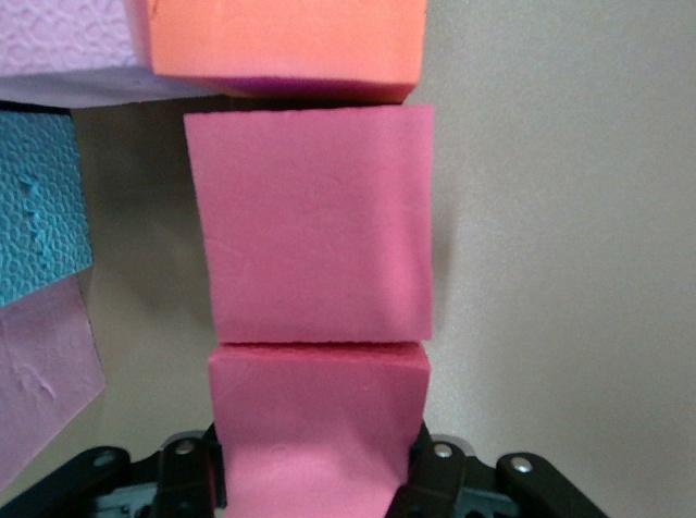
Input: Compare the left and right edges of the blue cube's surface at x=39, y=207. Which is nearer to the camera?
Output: Left
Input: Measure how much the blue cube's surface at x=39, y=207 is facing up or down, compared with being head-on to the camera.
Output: Down by 1°
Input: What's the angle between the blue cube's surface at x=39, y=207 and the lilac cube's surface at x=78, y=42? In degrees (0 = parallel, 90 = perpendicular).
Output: 90°
